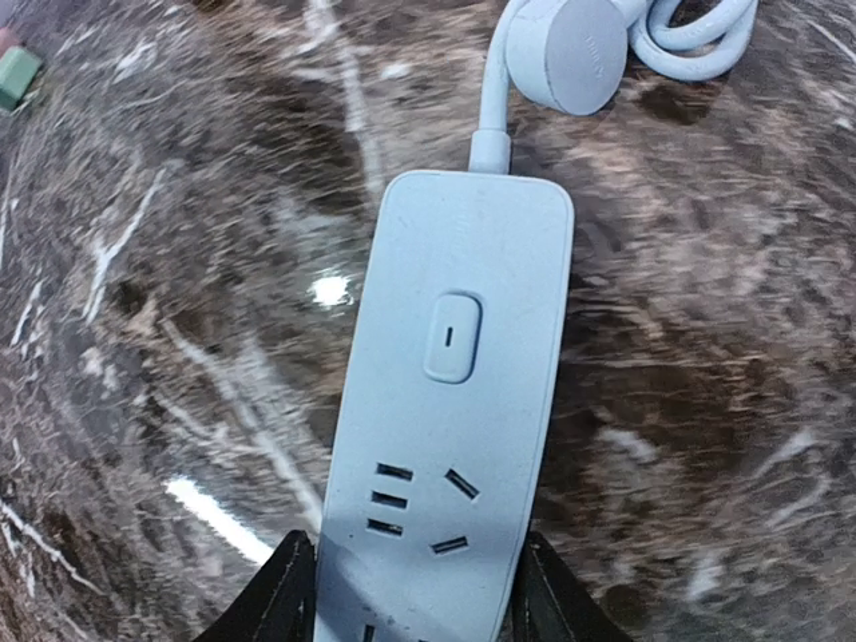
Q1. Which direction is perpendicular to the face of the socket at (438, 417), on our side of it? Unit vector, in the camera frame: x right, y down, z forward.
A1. x=-0.19, y=-0.20, z=-0.96

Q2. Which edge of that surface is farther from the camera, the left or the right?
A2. The left edge.

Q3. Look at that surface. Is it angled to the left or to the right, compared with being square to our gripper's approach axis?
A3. To the left.

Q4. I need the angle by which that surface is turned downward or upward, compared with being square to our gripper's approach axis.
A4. Upward by 37°.

